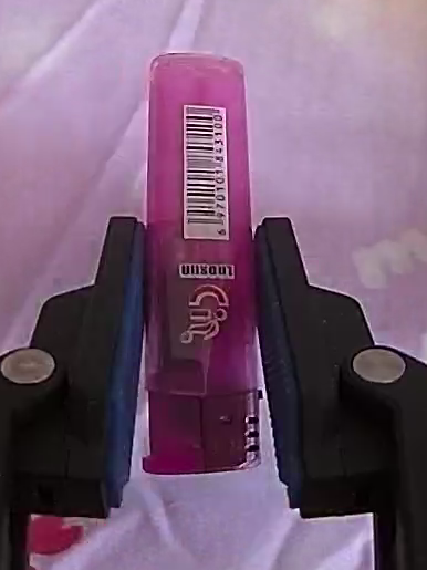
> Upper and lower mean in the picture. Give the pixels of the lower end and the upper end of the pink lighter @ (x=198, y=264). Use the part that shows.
(x=204, y=475) and (x=191, y=53)
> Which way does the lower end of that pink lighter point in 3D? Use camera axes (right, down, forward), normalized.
[0.04, 0.99, -0.11]
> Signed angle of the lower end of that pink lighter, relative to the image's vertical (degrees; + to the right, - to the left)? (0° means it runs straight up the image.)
2
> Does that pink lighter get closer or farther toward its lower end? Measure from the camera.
Closer.
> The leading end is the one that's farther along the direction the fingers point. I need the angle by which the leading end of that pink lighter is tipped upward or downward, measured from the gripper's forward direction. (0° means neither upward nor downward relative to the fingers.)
Up by 50°.
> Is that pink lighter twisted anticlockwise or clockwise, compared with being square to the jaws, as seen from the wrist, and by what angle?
Anticlockwise by 2°.
